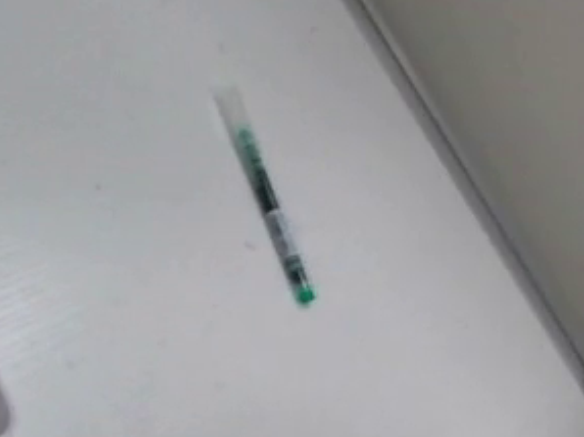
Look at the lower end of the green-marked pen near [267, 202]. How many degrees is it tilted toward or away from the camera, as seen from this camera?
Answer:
Toward the camera by 24 degrees
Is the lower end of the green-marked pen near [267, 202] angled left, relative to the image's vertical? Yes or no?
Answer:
No
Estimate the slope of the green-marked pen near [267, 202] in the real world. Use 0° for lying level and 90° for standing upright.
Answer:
2 degrees
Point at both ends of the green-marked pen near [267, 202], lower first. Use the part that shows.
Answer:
[307, 305] and [223, 90]
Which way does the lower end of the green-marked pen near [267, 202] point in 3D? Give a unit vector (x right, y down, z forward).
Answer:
x=0.33, y=0.86, z=-0.38
